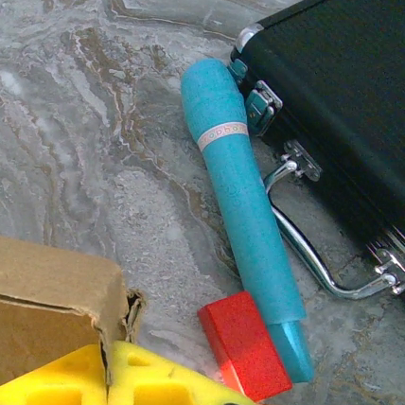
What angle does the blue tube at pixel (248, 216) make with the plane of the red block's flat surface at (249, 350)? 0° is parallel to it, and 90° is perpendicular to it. 4°
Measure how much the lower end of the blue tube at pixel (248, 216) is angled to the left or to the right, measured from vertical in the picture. Right by 18°
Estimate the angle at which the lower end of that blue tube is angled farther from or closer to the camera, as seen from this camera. Closer by 16°
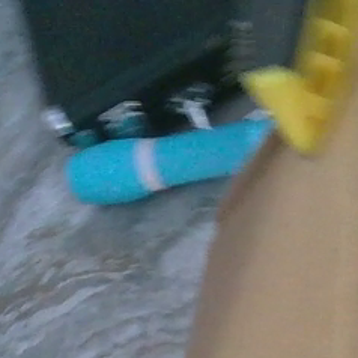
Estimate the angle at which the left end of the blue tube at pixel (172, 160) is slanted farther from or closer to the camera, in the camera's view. Farther by 17°
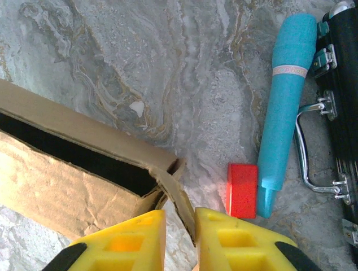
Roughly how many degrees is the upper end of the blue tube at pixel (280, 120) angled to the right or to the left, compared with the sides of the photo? Right by 10°
